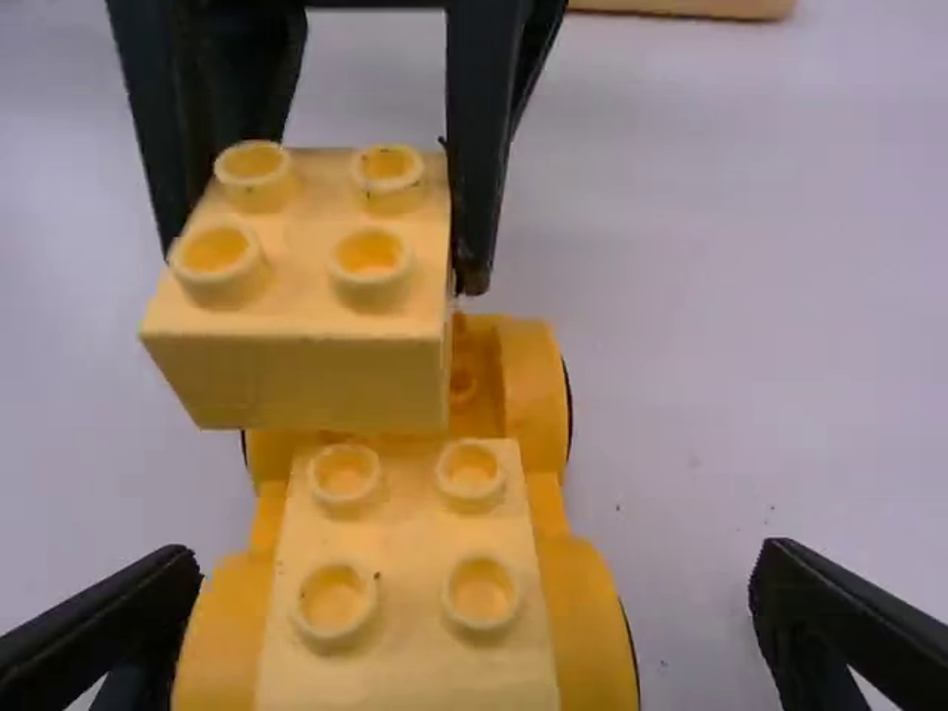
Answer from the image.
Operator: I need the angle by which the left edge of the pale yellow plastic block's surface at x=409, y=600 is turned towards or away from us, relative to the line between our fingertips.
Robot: 2° towards us.
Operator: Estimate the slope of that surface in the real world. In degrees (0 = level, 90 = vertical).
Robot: 4°.
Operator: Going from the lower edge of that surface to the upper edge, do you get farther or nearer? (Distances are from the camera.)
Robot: Farther.
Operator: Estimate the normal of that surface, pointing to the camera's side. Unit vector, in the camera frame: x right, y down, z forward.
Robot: [0.03, -0.73, -0.68]
